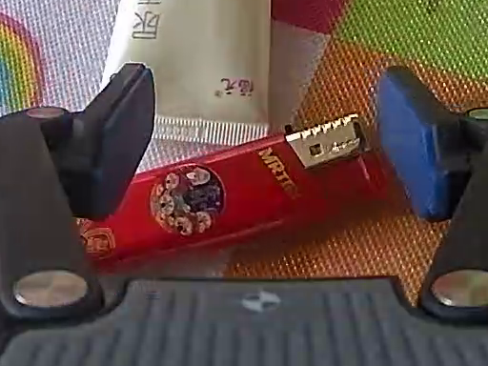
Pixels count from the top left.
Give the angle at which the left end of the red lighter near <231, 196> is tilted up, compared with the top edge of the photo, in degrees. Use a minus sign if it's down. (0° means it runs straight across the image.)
-17
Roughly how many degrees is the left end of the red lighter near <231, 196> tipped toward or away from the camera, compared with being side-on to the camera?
6 degrees away from the camera
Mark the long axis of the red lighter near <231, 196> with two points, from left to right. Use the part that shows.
<82, 238> and <377, 146>
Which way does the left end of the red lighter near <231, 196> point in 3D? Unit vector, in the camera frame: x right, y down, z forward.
x=-0.95, y=0.31, z=0.07
